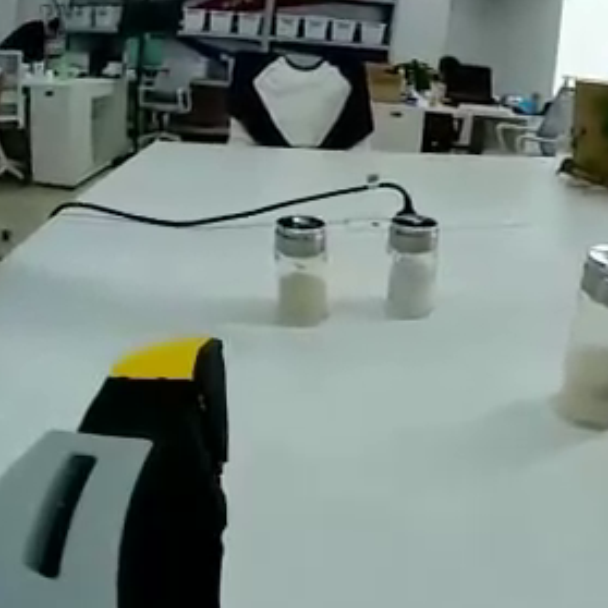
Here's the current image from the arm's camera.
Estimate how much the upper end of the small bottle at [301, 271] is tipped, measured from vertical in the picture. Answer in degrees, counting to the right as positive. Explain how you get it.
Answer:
Ends: upper [299, 216]; lower [305, 325]
Result: -3
